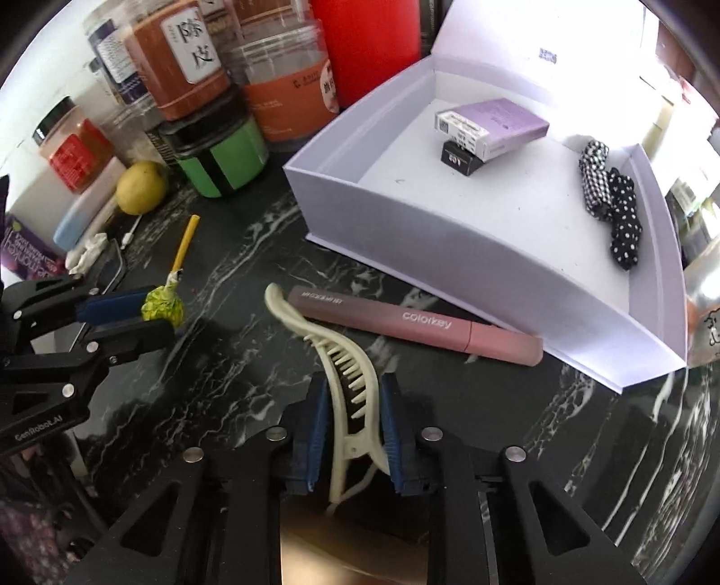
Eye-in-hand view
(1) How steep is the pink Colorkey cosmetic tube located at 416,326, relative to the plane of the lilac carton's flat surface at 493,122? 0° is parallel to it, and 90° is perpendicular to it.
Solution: 0°
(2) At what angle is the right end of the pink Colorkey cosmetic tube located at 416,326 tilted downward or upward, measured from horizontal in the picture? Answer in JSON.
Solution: {"direction": "down", "degrees": 13}
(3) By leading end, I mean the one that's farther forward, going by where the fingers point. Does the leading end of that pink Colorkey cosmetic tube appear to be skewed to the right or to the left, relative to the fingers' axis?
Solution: left
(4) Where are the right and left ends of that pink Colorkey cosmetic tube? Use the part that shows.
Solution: 543,354 and 288,297
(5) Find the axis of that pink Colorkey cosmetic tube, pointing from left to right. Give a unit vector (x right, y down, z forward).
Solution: x=0.95, y=0.20, z=-0.23
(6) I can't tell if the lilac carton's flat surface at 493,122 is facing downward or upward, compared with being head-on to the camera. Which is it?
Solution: up
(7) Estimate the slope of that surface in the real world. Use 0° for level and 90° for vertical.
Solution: 0°
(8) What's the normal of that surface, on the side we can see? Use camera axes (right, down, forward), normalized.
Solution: x=-0.12, y=-0.42, z=-0.90
